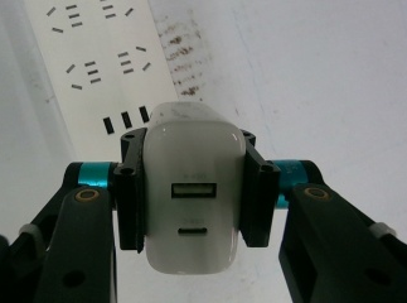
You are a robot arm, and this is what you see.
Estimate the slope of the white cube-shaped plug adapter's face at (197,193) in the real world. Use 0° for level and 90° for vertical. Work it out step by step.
Normal (right, down, forward): (0.17, 0.22, -0.96)
Up: (0.32, 0.04, -0.94)
Result: 14 degrees
